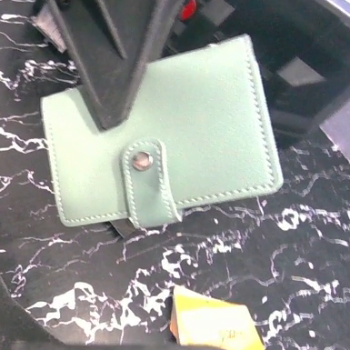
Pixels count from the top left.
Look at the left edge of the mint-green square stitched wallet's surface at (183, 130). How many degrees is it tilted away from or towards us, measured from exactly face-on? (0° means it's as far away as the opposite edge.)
5 deg away
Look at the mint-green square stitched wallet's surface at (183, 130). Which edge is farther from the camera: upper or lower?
upper
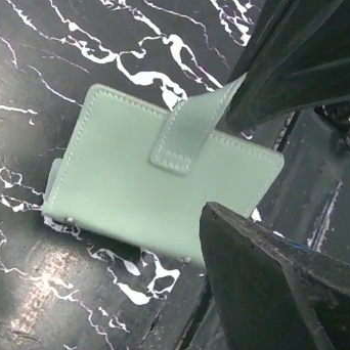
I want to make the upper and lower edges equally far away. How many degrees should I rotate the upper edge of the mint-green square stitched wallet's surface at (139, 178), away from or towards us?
turn it 27 deg away from us
